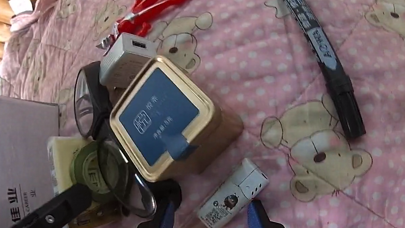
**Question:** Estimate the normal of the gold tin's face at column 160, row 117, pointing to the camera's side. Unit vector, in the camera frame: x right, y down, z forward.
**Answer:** x=-0.41, y=-0.17, z=-0.90

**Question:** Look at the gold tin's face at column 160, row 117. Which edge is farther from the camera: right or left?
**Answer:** the left edge

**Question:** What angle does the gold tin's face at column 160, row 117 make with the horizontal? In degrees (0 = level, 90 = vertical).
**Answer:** 1 deg

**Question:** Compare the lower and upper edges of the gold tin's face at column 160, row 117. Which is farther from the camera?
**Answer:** the upper edge

